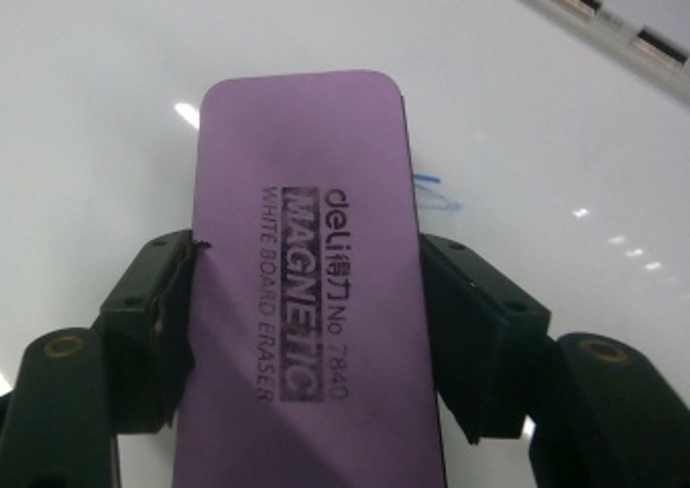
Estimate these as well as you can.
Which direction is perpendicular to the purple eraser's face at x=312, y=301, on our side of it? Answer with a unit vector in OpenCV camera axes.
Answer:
x=0.07, y=-0.30, z=-0.95
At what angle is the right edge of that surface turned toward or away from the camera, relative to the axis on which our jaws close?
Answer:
7 degrees toward the camera
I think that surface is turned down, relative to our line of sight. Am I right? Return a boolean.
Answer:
False
